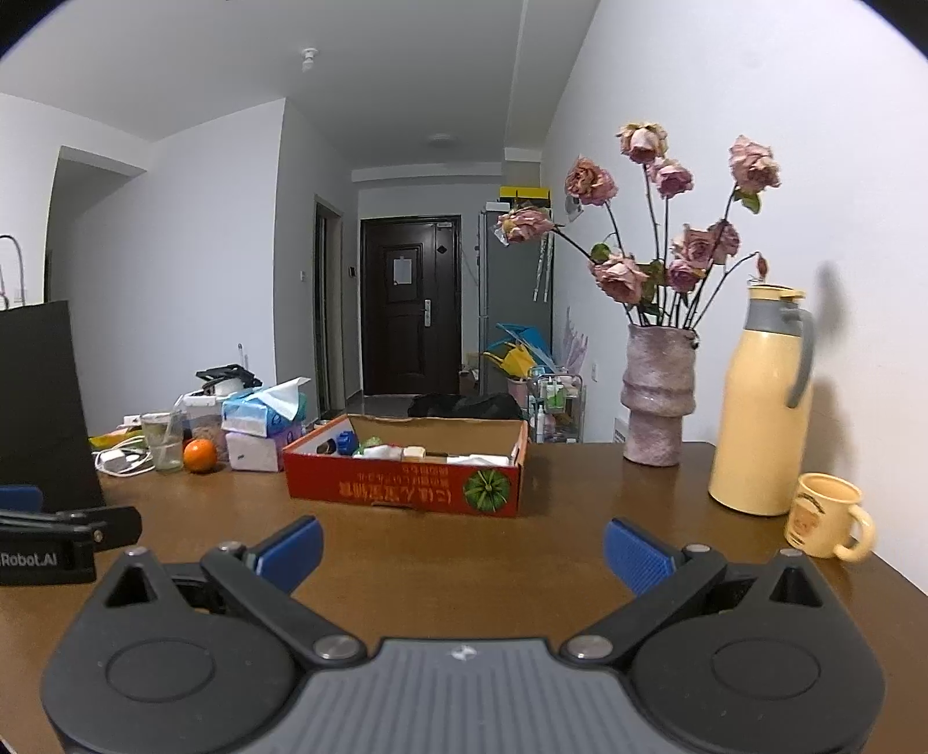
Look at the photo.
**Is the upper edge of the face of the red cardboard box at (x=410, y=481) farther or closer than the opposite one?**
closer

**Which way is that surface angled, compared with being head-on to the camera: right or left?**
left

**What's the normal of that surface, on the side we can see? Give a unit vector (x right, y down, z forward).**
(-0.15, 0.20, -0.97)

